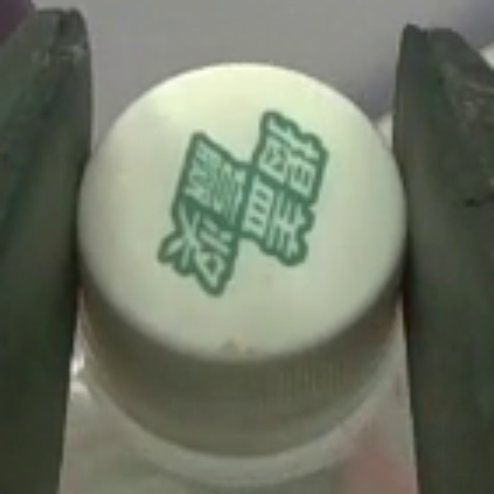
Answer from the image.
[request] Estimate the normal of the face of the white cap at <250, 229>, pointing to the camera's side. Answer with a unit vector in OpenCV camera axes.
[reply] x=0.03, y=-0.31, z=-0.95
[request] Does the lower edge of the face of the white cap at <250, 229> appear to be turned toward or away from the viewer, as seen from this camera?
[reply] Toward.
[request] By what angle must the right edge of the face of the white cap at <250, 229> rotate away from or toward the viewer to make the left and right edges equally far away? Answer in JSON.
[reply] {"turn": "toward", "degrees": 2}
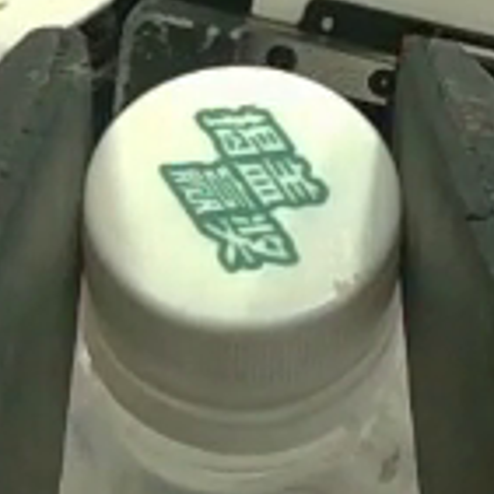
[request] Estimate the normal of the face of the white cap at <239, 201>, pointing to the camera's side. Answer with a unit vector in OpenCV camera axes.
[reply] x=0.03, y=-0.52, z=-0.85
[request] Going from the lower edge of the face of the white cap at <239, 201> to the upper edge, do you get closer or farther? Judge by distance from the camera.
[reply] Farther.
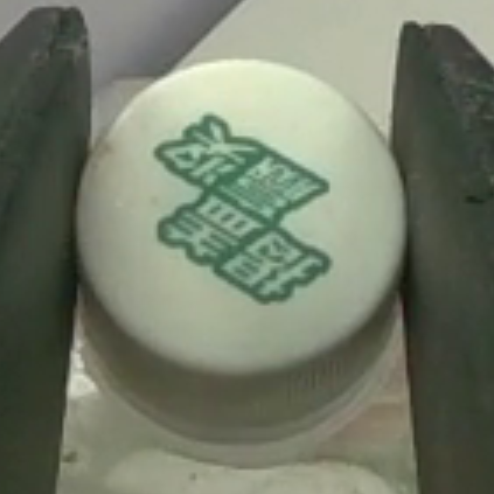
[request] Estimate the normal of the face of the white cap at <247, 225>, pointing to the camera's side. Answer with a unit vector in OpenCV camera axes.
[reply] x=-0.03, y=-0.42, z=-0.91
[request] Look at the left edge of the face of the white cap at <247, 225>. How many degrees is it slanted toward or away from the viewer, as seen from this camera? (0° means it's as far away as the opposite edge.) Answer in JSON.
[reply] {"direction": "away", "degrees": 2}
